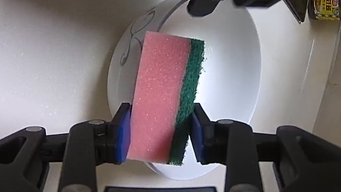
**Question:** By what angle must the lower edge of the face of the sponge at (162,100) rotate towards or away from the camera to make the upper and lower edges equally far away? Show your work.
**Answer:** Normal (right, down, forward): x=0.02, y=0.09, z=-1.00
Result: turn it 6° towards the camera

